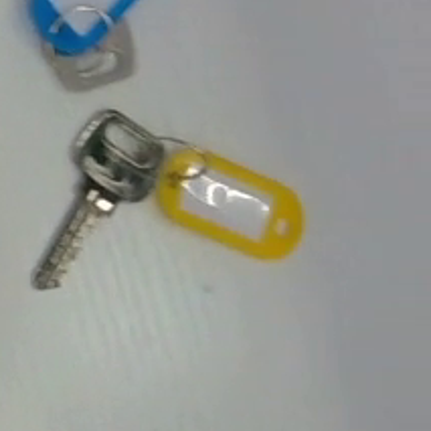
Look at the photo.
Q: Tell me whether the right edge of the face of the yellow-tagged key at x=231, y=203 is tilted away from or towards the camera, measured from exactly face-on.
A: away
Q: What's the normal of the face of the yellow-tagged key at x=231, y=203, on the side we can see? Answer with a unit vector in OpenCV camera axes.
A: [0.64, -0.05, -0.77]
